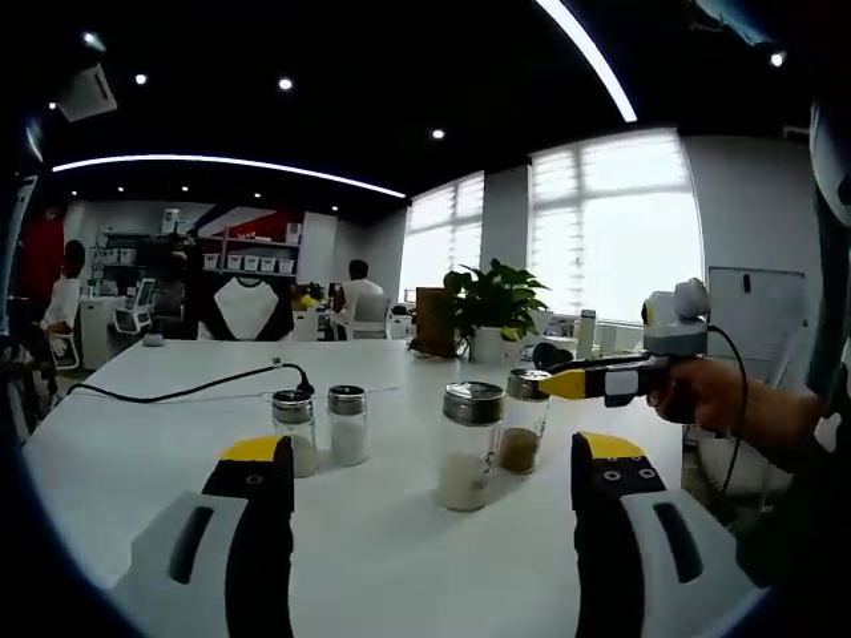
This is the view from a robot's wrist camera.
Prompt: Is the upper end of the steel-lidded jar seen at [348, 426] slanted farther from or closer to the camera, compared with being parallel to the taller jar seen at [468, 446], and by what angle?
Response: farther by 2 degrees

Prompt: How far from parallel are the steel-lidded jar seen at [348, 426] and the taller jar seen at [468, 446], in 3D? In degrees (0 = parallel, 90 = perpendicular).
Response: 3 degrees

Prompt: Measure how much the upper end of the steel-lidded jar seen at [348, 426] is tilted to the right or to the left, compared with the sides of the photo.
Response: left by 3 degrees

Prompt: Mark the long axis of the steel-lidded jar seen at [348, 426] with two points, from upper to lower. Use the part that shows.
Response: [347, 385] and [351, 465]

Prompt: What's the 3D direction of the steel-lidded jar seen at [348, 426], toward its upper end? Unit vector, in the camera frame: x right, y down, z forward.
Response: (0.04, -1.00, -0.03)

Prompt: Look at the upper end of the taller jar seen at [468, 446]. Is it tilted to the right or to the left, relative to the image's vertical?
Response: right

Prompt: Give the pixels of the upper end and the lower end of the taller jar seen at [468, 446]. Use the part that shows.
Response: [476, 381] and [457, 510]

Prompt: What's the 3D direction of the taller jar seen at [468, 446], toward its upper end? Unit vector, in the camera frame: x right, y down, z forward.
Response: (0.09, -1.00, -0.04)

